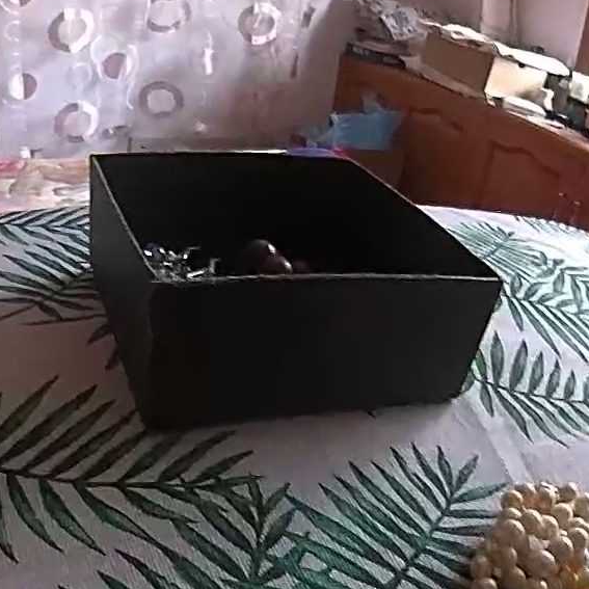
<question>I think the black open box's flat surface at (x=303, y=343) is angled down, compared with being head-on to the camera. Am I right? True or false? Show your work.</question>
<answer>Normal (right, down, forward): x=0.38, y=0.50, z=-0.78
Result: true</answer>
